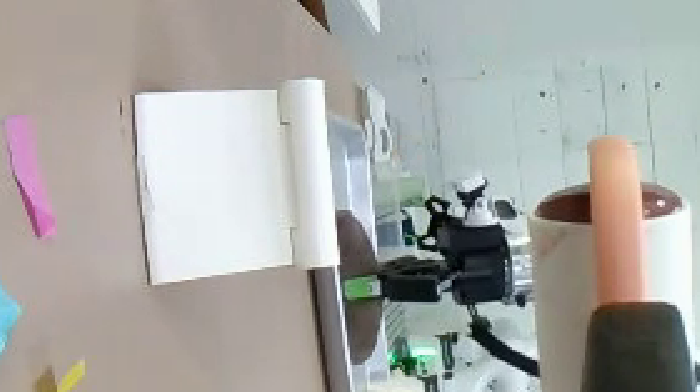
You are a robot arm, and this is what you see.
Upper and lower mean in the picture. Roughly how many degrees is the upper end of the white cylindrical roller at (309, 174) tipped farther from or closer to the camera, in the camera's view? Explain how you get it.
Ends: upper (303, 80); lower (318, 267)
Axis, lower to upper (right, down, forward): x=-0.09, y=-1.00, z=0.02
Result: Farther by 3°.

